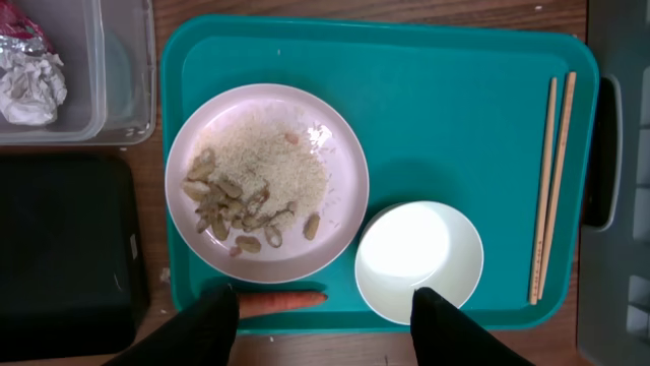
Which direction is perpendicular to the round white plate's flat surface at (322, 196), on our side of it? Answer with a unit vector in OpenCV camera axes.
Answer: x=0.08, y=0.15, z=-0.98
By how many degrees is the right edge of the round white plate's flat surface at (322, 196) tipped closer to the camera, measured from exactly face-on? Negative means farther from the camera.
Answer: -4
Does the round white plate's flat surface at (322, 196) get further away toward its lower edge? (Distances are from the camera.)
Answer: yes
